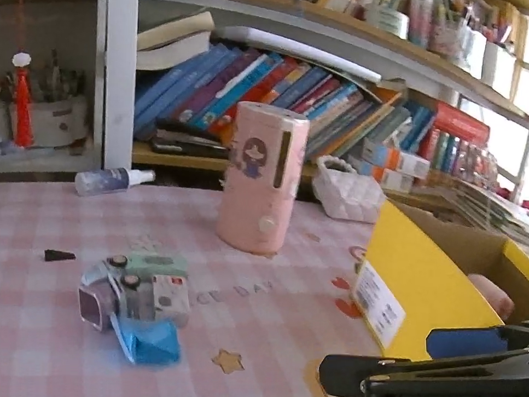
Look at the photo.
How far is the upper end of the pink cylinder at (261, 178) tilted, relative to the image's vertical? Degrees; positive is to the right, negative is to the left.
11
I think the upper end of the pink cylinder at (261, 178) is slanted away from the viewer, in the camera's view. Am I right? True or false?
False.
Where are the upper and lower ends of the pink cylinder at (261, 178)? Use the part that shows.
(273, 106) and (246, 251)
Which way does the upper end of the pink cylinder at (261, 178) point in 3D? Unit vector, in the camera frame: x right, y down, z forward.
(0.22, -0.92, -0.32)
